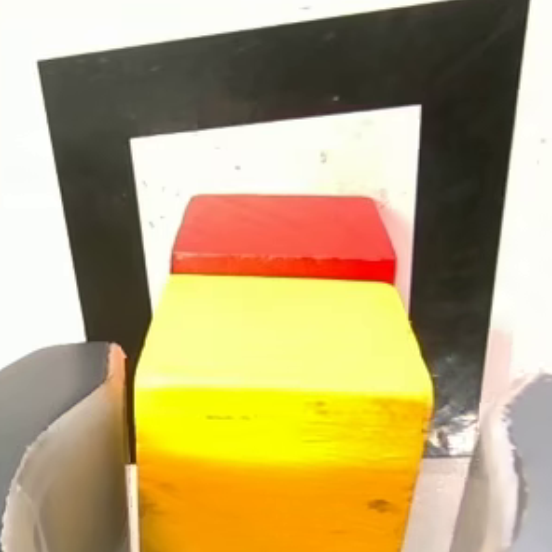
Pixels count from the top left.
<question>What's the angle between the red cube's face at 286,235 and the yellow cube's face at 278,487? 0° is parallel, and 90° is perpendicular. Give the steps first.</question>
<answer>Normal (right, down, forward): (0.05, -0.94, -0.34)
Other normal: (0.04, 0.23, -0.97)
Result: 84°</answer>
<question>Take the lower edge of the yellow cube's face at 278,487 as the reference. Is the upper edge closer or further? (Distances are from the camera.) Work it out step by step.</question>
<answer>Normal (right, down, forward): (0.04, 0.23, -0.97)
Result: closer</answer>
